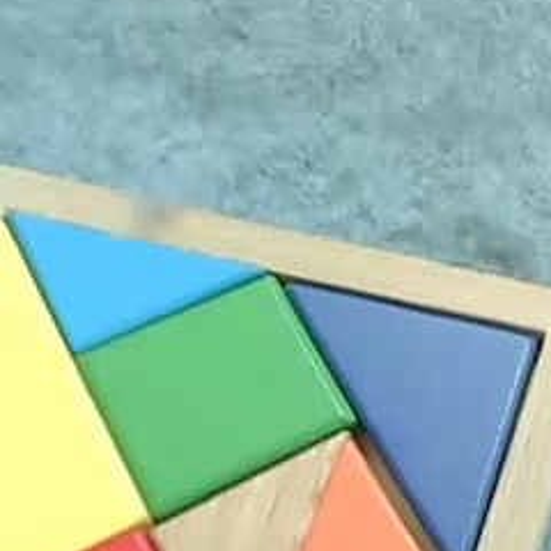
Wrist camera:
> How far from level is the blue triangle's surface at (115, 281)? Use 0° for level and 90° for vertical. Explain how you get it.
Normal (right, down, forward): (-0.22, -0.54, -0.81)
Up: (-0.23, -0.52, -0.82)
Result: 2°
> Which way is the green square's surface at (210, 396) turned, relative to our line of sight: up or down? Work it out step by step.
Normal (right, down, forward): (-0.22, -0.52, -0.83)
Result: Up
